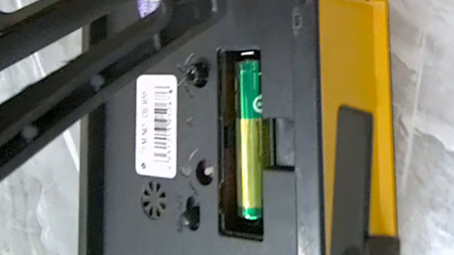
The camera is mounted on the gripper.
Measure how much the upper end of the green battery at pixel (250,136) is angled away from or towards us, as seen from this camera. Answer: towards us by 7°
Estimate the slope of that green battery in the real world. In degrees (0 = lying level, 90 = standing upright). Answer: 2°
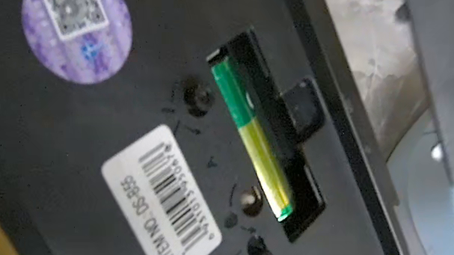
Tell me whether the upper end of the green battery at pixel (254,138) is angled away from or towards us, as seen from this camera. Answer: towards us
